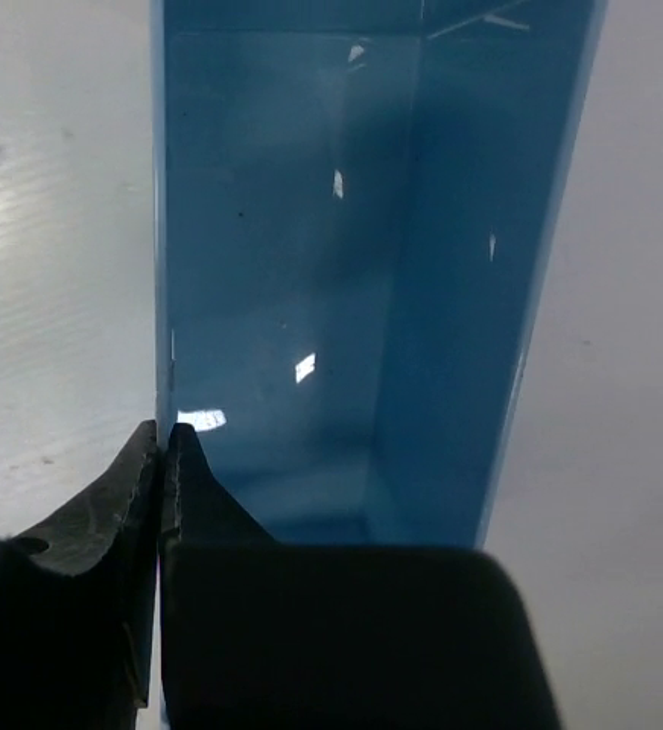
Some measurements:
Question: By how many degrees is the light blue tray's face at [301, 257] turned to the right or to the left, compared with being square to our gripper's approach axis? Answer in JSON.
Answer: {"direction": "right", "degrees": 5}

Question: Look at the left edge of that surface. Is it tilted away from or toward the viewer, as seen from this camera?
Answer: Toward.

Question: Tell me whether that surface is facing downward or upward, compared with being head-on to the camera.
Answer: Down.

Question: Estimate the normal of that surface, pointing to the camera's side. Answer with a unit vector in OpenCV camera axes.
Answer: (0.28, 0.35, -0.89)

